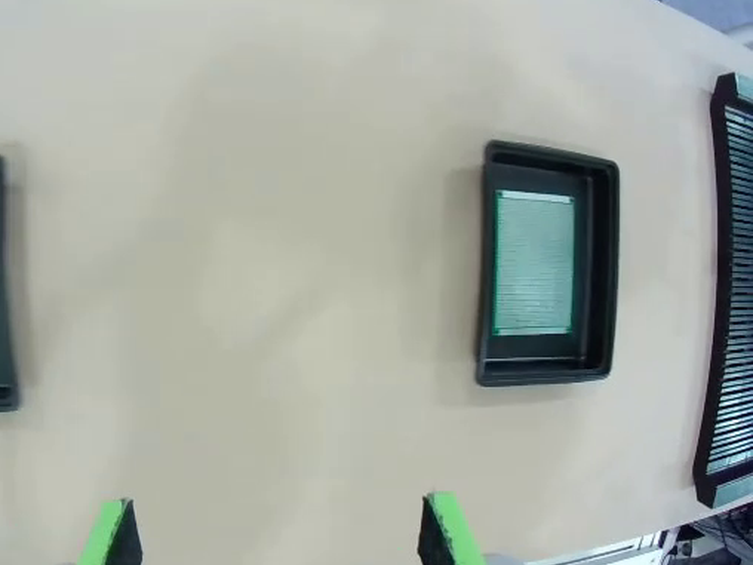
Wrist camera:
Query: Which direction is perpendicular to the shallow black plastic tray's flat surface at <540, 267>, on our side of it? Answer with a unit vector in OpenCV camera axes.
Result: (0.27, 0.06, -0.96)
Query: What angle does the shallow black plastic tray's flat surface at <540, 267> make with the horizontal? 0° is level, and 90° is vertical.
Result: 0°
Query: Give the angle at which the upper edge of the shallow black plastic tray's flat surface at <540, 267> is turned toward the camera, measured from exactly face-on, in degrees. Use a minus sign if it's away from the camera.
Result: 3
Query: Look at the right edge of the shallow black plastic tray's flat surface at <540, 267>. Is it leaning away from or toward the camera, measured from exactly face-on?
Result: Away
